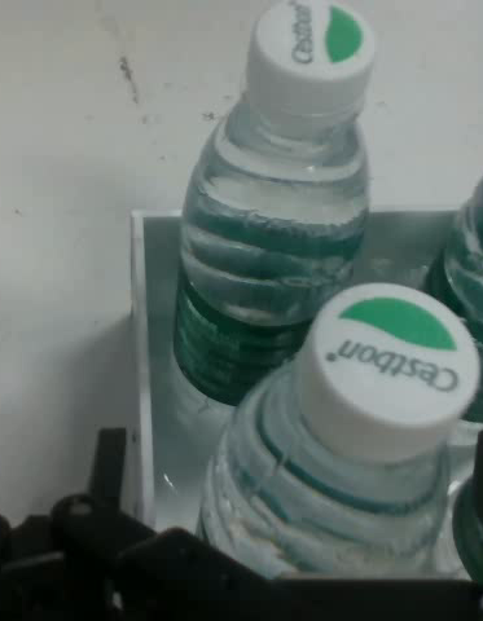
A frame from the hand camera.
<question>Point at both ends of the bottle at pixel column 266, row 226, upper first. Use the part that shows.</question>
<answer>column 341, row 5 and column 198, row 427</answer>
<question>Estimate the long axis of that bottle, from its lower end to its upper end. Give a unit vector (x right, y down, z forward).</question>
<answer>x=0.23, y=-0.67, z=-0.71</answer>
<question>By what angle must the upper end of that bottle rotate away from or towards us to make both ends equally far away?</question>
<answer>turn it away from us by 42 deg</answer>
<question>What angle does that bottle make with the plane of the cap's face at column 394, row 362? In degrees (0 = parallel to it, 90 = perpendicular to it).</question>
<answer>76 deg</answer>
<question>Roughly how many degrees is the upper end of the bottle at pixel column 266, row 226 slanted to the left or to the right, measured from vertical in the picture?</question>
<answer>right by 19 deg</answer>
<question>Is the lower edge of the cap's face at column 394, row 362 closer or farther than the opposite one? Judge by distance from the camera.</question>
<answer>closer</answer>
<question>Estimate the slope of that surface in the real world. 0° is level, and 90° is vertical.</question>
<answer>3 deg</answer>
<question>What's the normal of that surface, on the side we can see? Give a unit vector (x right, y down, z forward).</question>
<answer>x=0.06, y=-0.53, z=-0.84</answer>
